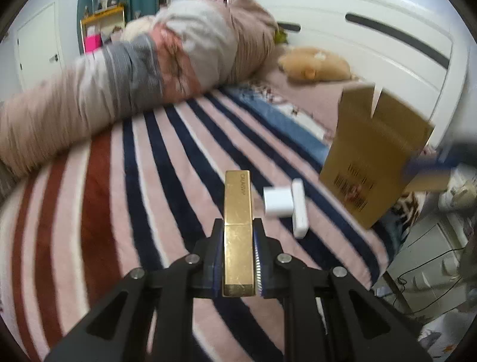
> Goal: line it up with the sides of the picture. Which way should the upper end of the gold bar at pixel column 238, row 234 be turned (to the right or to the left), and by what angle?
Turn it 1° right
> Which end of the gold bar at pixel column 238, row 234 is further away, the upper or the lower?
Upper
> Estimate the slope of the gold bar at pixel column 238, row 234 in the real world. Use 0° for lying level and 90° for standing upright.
3°
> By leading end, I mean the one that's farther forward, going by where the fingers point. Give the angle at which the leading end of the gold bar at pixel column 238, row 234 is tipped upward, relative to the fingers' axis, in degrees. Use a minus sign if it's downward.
34
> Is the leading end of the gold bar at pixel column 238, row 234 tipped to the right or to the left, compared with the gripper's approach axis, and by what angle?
0°
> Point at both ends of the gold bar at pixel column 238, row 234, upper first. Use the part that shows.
column 237, row 170 and column 239, row 297
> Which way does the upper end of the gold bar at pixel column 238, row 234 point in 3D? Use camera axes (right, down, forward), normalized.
[-0.01, -0.77, 0.63]
